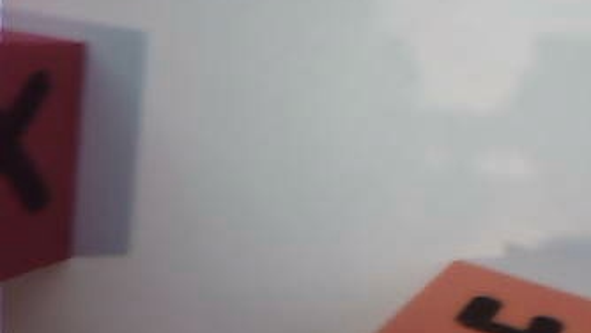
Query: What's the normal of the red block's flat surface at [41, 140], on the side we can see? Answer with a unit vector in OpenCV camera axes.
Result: (0.88, 0.15, -0.45)
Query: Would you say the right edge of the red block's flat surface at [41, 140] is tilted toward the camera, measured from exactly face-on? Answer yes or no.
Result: No.
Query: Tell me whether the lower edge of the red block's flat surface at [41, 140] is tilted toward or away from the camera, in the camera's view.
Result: Away.
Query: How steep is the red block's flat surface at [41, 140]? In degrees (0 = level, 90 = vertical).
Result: 89°.
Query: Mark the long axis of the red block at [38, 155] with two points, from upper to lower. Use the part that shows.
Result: [44, 34] and [34, 277]
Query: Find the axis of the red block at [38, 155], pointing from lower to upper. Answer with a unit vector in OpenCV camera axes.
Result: (0.07, -0.97, -0.22)
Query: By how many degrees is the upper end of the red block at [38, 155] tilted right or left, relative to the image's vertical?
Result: Right by 2°.
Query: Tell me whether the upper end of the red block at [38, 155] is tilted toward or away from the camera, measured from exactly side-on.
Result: Toward.
